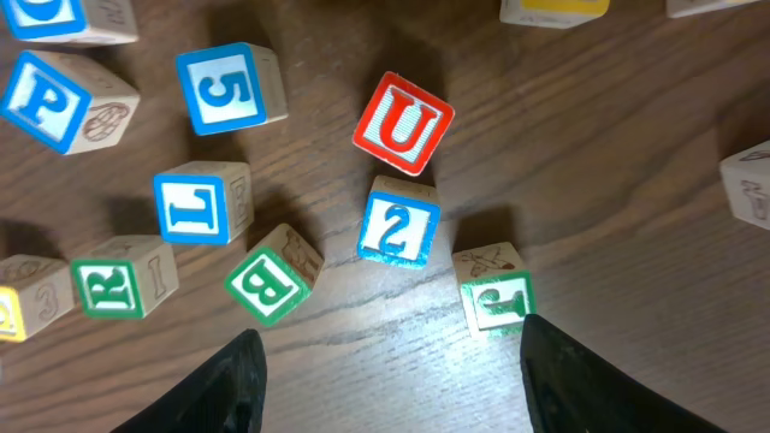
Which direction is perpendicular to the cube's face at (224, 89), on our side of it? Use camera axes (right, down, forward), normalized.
x=-0.04, y=0.31, z=-0.95
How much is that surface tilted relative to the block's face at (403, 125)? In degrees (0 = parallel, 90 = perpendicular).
1 degree
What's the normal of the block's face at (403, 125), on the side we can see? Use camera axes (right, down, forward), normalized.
x=-0.05, y=0.31, z=-0.95
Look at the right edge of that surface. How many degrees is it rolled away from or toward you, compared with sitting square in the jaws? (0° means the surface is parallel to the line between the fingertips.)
3 degrees toward
